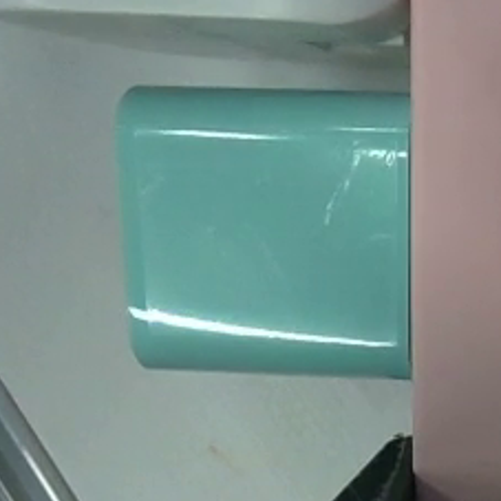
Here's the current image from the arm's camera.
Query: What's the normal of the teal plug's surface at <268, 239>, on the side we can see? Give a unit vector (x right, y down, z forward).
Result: (-0.35, 0.10, -0.93)
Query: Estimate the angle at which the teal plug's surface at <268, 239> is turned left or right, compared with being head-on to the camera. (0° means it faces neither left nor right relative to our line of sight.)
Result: Left by 19°
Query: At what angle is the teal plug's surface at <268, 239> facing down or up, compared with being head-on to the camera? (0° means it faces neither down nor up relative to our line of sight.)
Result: Down by 6°
